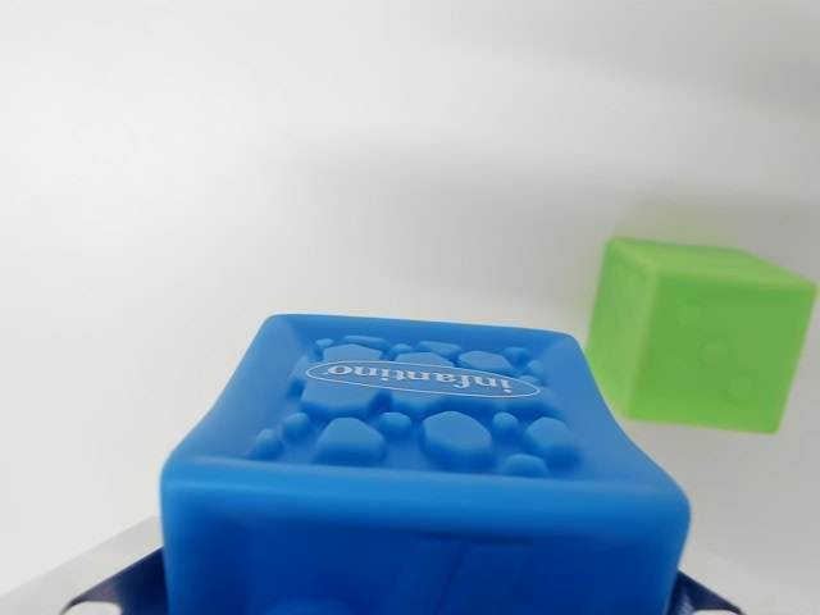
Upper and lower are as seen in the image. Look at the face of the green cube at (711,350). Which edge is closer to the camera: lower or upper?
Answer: the upper edge
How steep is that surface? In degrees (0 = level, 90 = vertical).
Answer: 1 degree
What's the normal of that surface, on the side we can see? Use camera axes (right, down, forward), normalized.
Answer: x=-0.03, y=0.26, z=-0.96
